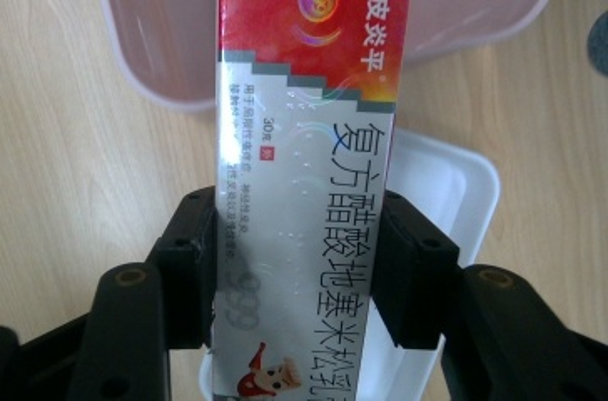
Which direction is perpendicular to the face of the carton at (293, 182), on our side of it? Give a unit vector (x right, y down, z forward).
x=0.06, y=0.23, z=-0.97
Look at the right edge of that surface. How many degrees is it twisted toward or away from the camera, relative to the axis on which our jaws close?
Toward by 4 deg
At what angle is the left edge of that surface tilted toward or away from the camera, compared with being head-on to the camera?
Toward by 2 deg
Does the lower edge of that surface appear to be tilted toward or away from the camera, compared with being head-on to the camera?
Away
